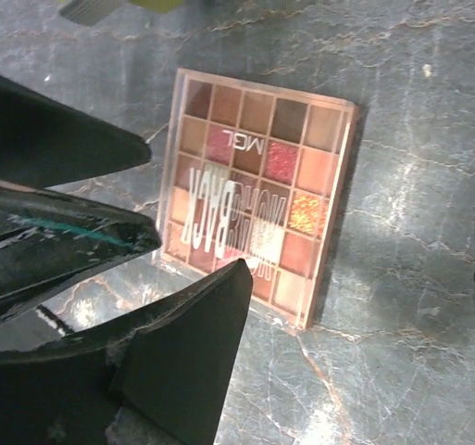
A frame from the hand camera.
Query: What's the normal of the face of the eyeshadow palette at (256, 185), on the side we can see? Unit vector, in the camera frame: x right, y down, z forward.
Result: [-0.71, 0.07, -0.70]
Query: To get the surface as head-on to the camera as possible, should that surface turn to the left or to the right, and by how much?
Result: turn it 42° right
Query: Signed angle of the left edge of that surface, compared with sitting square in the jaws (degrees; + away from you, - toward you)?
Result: 27
